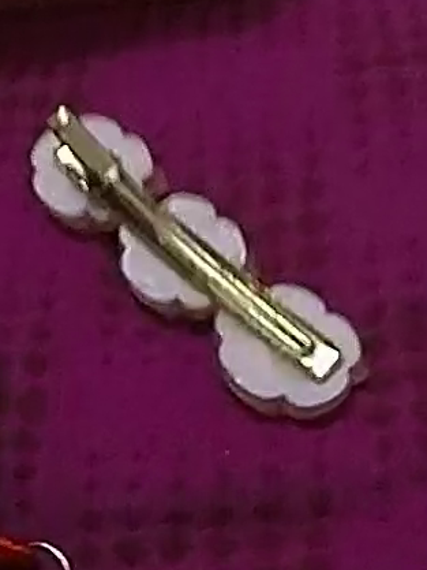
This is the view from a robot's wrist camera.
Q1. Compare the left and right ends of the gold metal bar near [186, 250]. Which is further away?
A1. Left.

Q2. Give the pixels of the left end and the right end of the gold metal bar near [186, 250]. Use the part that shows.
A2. [43, 123] and [333, 372]

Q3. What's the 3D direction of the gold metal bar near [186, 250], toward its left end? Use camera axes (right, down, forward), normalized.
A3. [-0.72, -0.62, 0.32]

